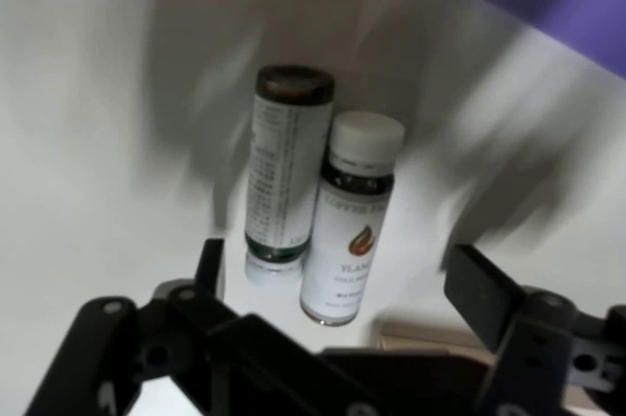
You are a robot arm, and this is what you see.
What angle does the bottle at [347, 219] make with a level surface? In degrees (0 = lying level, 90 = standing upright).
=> 5 degrees
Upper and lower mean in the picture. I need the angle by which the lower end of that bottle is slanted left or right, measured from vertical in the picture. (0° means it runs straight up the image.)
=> 11 degrees left
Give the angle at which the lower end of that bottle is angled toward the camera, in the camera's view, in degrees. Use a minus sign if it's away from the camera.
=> -28
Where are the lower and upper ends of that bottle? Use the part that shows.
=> [326, 325] and [368, 112]
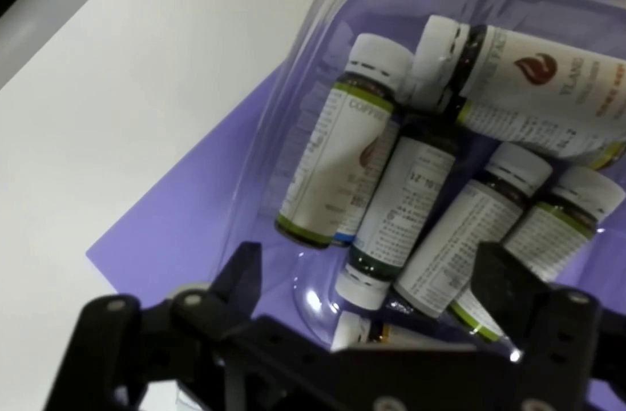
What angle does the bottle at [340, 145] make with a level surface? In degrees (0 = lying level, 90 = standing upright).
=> 1 degree
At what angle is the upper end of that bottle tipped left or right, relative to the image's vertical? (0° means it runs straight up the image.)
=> 22 degrees right
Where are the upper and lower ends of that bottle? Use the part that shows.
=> [383, 37] and [301, 243]
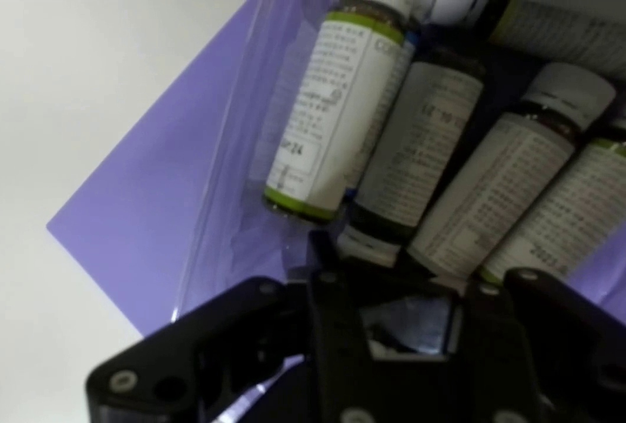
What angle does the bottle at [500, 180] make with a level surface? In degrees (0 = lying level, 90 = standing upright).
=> 3 degrees
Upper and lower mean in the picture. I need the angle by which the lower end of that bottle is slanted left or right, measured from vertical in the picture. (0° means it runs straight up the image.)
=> 37 degrees left
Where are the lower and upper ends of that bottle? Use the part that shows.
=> [431, 273] and [583, 68]
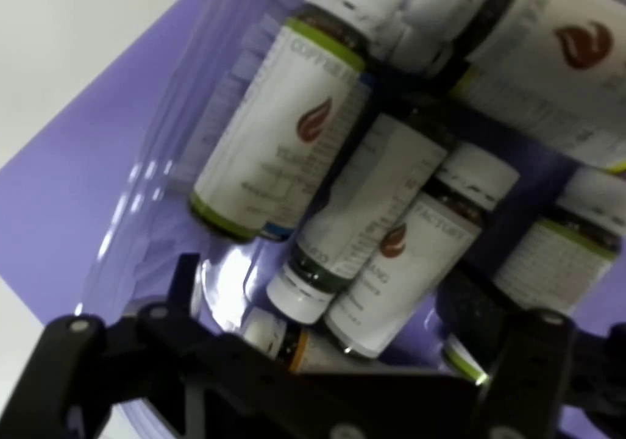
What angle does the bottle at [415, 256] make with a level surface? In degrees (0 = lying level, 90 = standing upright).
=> 1 degree
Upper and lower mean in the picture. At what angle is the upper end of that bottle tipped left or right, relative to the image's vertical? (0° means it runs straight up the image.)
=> 39 degrees right
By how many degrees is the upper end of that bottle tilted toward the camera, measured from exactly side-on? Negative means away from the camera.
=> 10
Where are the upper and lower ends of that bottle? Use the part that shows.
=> [495, 157] and [342, 347]
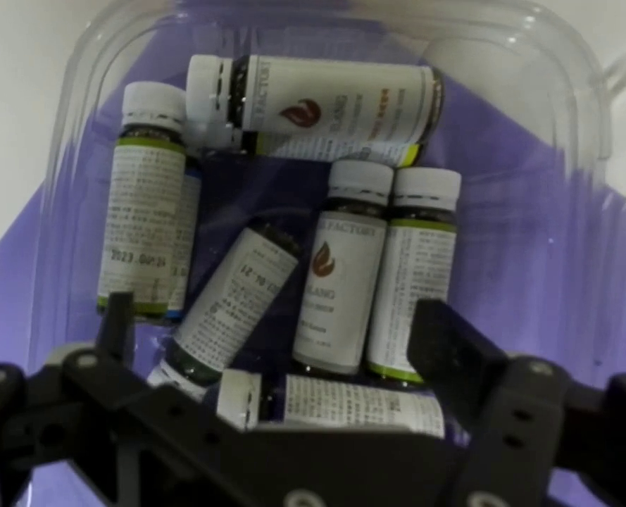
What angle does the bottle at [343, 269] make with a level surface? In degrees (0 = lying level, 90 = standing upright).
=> 1 degree
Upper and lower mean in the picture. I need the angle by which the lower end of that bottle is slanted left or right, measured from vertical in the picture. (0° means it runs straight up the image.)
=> 10 degrees left
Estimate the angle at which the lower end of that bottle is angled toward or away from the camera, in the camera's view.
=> 1 degree toward the camera
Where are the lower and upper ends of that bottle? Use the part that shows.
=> [324, 376] and [363, 161]
